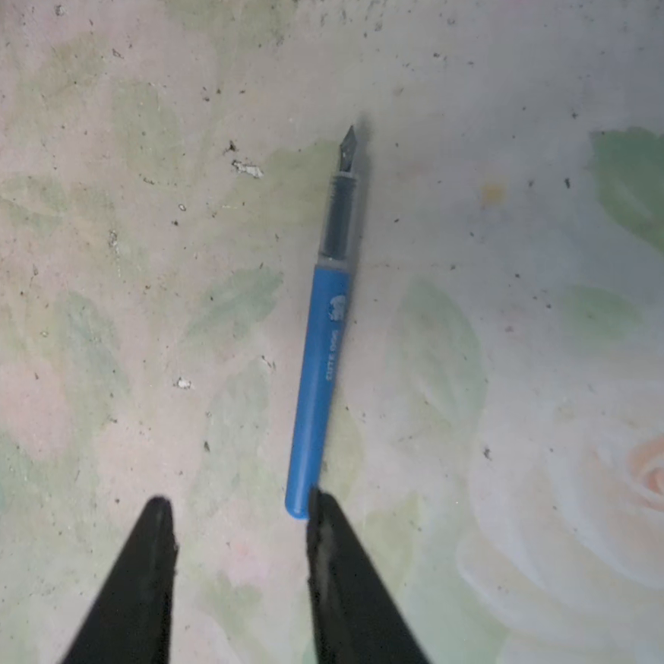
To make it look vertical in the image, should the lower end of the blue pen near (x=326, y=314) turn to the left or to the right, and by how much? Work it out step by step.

Ends: lower (x=297, y=518); upper (x=351, y=127)
Result: turn it 8 degrees to the right

